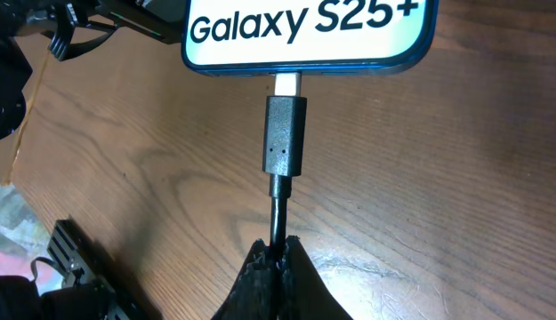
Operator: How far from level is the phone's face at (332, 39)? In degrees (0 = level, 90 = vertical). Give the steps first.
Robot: Normal (right, down, forward): [-0.35, 0.02, -0.94]
Up: [-0.51, -0.16, -0.85]
Result: 15 deg
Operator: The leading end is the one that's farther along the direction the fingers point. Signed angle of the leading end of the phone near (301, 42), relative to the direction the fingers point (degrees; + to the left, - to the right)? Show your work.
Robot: Ends: left (180, 45); right (432, 40)
Axis, right to left (right, down, forward): [-0.92, -0.14, 0.36]
Fingers: [-0.02, -0.42, 0.91]
Result: 66
